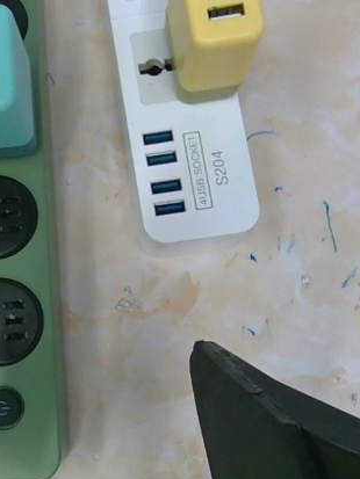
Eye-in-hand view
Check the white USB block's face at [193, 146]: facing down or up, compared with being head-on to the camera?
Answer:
up
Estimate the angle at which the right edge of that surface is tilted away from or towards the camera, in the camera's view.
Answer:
8 degrees away from the camera
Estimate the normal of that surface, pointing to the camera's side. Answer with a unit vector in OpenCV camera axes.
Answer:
(0.11, -0.20, -0.97)
